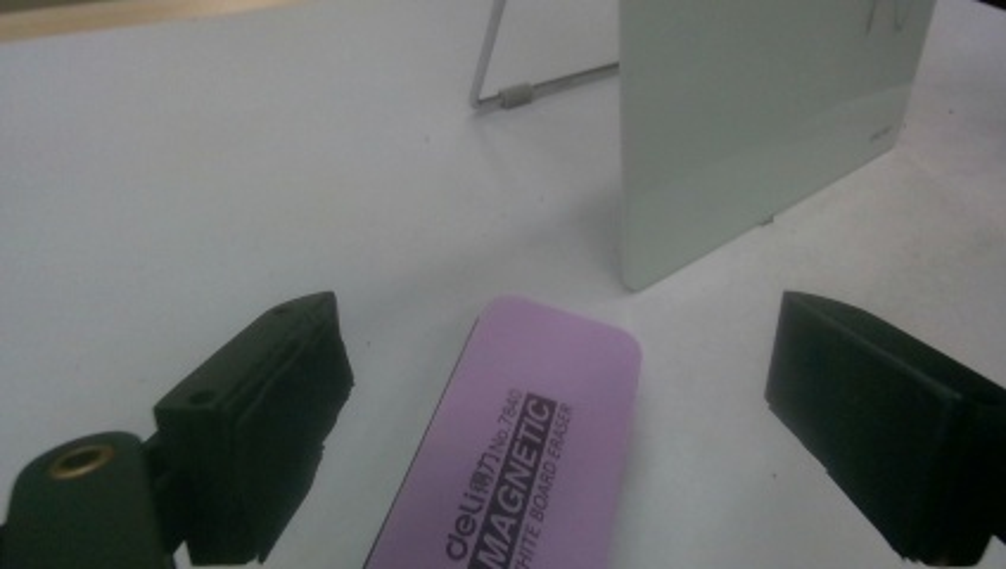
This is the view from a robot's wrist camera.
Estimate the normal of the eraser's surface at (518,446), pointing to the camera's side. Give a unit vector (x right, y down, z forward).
(0.10, -0.64, -0.76)
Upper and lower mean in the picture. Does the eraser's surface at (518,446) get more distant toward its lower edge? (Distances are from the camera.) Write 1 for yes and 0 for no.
0
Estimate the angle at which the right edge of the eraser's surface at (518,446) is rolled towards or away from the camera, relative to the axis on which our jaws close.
6° away from the camera
